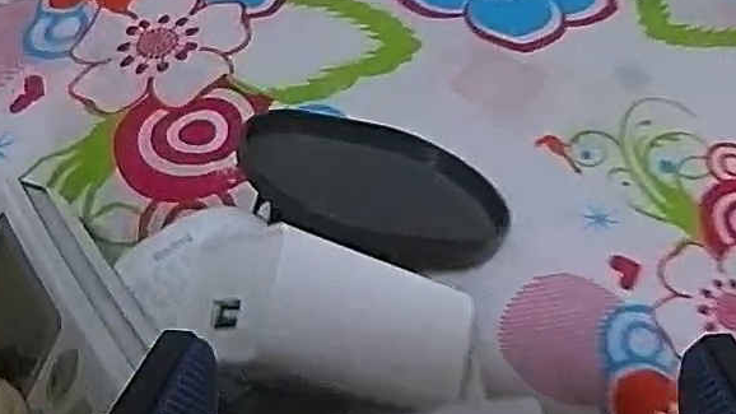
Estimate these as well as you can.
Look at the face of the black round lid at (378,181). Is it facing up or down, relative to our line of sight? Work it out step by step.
Normal (right, down, forward): (0.40, -0.73, -0.56)
Result: up

